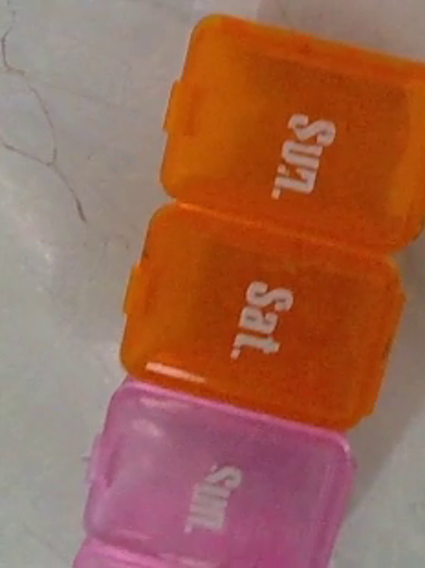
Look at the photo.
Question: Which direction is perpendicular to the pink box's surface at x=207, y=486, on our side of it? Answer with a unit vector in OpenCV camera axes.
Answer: [-0.12, 0.32, -0.94]

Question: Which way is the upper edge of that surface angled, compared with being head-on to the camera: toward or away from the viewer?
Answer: Toward the viewer

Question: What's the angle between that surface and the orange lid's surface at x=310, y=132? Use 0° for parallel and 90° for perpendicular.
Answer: 1 deg

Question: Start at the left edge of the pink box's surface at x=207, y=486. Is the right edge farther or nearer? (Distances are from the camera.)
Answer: Nearer

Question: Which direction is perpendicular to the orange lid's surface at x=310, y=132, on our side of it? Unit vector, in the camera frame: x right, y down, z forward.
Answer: [-0.13, 0.30, -0.94]

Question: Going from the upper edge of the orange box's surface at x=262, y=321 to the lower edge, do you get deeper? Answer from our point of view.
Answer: Yep

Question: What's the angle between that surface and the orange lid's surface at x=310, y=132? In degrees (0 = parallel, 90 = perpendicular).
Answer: 0 deg

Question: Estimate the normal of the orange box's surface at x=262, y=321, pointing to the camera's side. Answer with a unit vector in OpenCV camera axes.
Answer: [-0.13, 0.30, -0.95]

